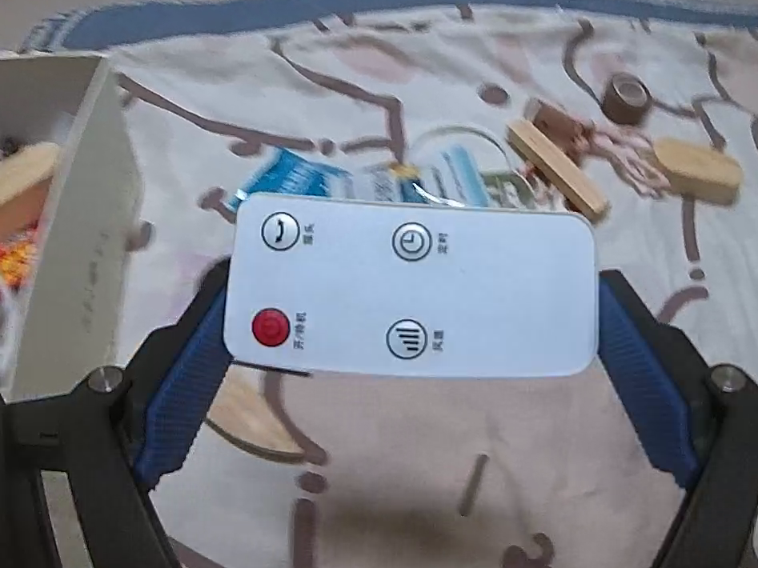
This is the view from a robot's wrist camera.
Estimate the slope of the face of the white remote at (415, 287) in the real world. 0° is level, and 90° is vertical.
22 degrees.

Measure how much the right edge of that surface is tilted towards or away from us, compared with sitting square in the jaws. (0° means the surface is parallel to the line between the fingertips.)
Away by 1 degree.

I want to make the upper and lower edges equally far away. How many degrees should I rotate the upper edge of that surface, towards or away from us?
Turn it towards us by 5 degrees.

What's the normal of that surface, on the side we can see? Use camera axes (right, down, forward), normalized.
(-0.02, -0.09, -1.00)

